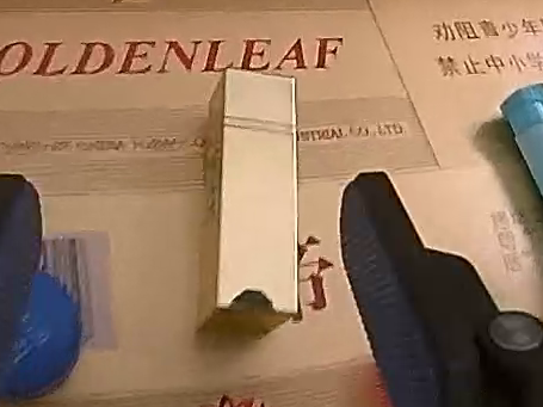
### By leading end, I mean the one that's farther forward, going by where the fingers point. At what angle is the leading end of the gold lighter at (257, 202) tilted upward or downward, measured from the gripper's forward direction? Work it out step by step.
Ends: upper (257, 68); lower (255, 336)
Axis, lower to upper (right, down, forward): (-0.01, -0.93, 0.37)
Fingers: (-0.11, -0.52, 0.85)
Result: Upward by 37°.

